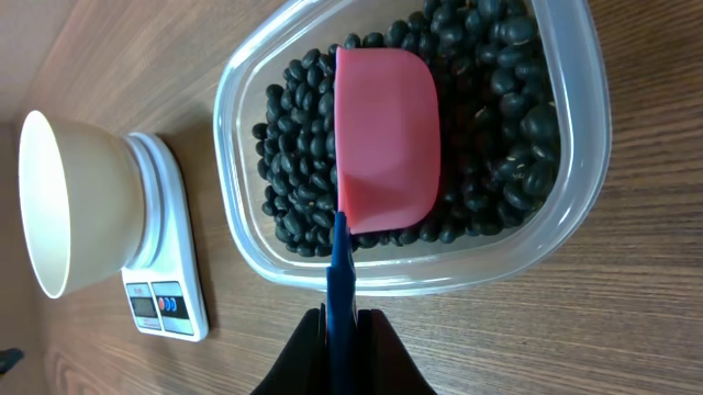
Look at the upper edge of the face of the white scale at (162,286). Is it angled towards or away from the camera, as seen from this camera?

Towards

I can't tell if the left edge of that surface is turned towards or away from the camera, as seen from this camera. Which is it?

Away

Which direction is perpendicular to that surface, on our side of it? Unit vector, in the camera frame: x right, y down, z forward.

x=-0.59, y=0.14, z=-0.79

